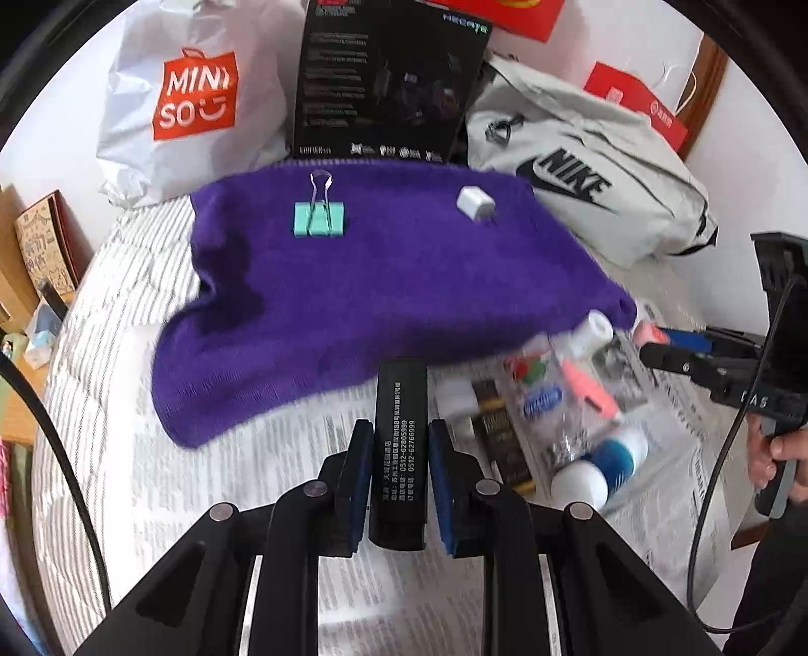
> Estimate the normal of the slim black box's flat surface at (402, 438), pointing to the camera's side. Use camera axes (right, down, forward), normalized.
[0.01, -0.59, -0.80]
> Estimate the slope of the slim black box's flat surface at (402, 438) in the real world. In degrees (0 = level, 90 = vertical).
9°
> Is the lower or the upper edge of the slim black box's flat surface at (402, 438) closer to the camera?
the lower edge
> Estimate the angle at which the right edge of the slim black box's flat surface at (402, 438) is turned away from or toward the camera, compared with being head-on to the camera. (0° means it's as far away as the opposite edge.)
1° away from the camera
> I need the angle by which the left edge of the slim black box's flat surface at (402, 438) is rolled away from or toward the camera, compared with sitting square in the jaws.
1° away from the camera
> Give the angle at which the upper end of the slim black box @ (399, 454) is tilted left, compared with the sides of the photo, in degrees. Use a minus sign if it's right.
-4
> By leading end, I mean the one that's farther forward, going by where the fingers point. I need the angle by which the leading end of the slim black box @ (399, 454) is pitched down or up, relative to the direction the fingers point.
43° up
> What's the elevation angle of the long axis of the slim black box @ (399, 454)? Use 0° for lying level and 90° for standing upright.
1°
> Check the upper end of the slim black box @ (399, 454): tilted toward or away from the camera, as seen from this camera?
away from the camera
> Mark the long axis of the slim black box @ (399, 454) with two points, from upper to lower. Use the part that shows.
(406, 358) and (392, 550)
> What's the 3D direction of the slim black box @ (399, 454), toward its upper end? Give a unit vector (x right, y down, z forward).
[0.06, -0.81, 0.59]
